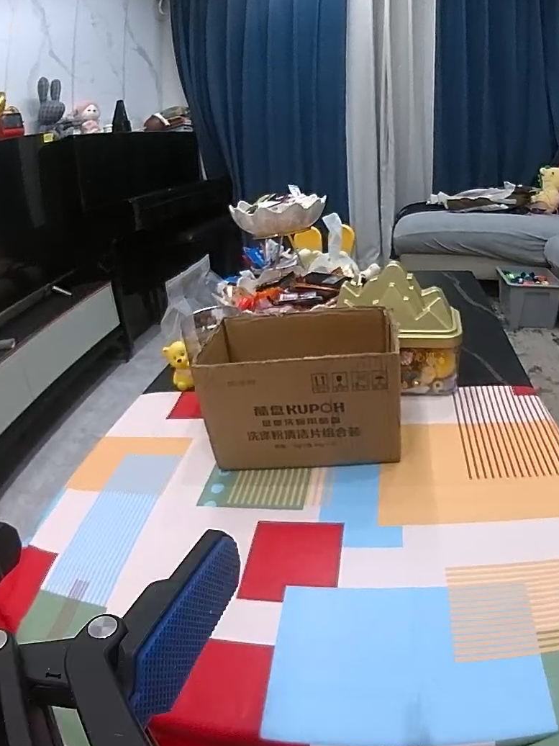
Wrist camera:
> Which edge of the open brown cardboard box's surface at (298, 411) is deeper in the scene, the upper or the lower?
the lower edge
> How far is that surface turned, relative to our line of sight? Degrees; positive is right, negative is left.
-7
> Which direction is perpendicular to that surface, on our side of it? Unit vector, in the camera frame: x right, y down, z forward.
x=-0.15, y=0.47, z=-0.87
